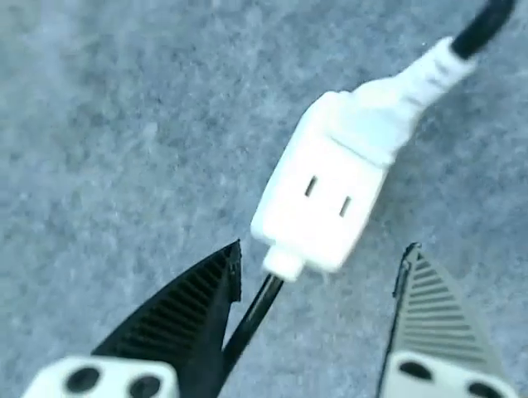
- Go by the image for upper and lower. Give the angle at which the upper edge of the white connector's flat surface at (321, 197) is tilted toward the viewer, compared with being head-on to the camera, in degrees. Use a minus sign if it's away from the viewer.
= 4
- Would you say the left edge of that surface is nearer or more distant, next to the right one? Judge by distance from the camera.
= nearer
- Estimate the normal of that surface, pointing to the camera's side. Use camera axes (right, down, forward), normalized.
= [0.11, 0.07, -0.99]
